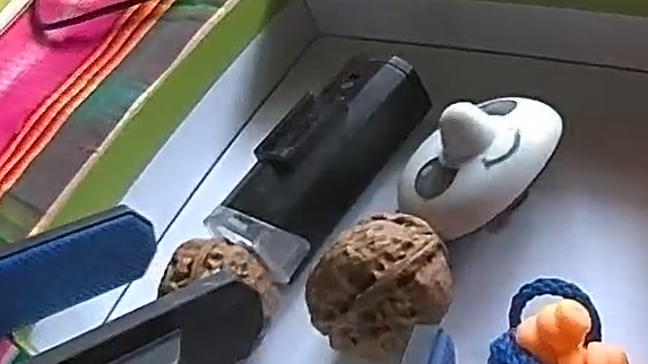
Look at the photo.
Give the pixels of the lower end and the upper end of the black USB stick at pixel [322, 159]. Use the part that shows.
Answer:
[243, 261] and [405, 60]
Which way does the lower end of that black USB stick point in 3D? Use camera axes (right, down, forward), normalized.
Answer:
(-0.59, 0.73, -0.35)
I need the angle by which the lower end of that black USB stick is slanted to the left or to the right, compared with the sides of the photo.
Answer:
39° to the left
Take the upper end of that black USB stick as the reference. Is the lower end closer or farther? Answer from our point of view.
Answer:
closer
